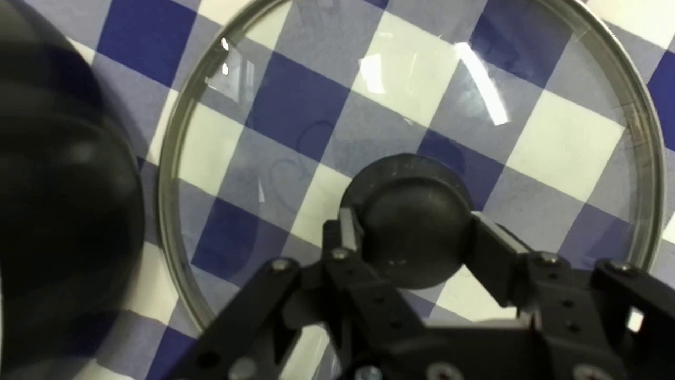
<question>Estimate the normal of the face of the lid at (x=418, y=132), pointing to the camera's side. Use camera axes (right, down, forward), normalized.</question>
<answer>x=-0.06, y=0.13, z=-0.99</answer>
